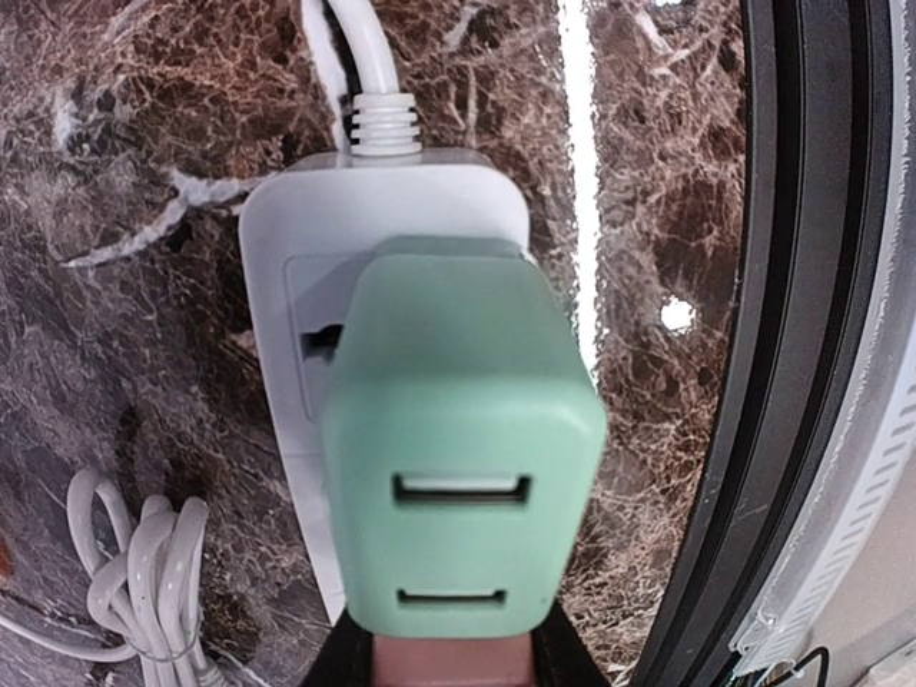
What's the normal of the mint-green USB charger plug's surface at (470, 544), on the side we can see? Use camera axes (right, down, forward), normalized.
[0.07, 0.45, -0.89]
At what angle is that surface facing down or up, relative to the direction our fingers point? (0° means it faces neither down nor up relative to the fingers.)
3° down
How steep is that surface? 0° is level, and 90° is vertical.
1°
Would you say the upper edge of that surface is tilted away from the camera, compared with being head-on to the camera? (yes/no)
no
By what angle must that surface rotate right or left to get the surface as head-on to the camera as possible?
turn it 8° left
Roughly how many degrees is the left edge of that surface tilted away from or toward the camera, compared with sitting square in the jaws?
3° toward
